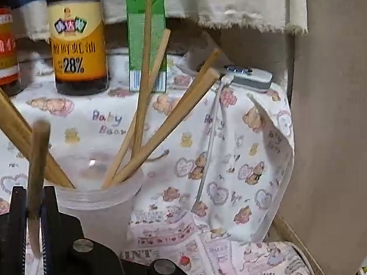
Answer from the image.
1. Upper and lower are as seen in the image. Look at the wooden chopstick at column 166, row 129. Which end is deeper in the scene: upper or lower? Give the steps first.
Ends: lower column 112, row 186; upper column 214, row 68
Axis, upper to lower (right, down, forward): (-0.56, 0.53, 0.64)
Result: lower
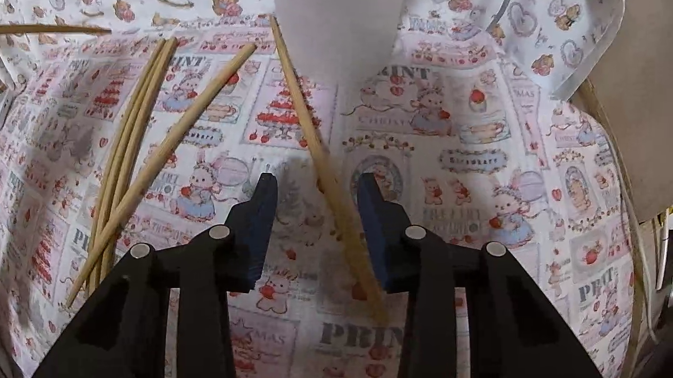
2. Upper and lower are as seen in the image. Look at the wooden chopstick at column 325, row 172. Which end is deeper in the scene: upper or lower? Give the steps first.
Ends: lower column 385, row 324; upper column 268, row 16
Axis, upper to lower (right, down, forward): (0.34, 0.89, -0.29)
Result: upper
